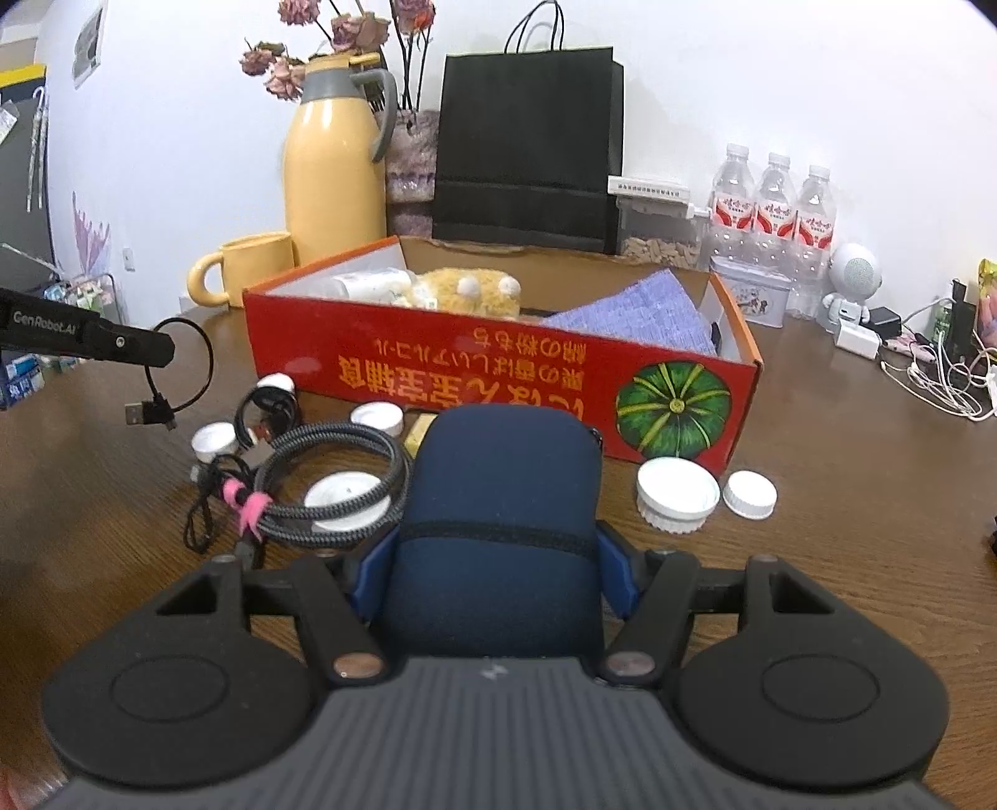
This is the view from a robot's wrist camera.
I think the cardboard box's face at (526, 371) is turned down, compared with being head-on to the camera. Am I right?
yep

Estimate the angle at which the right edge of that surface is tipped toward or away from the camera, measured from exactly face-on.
18° toward

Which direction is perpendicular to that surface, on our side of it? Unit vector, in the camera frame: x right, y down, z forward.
[-0.33, 0.48, -0.81]

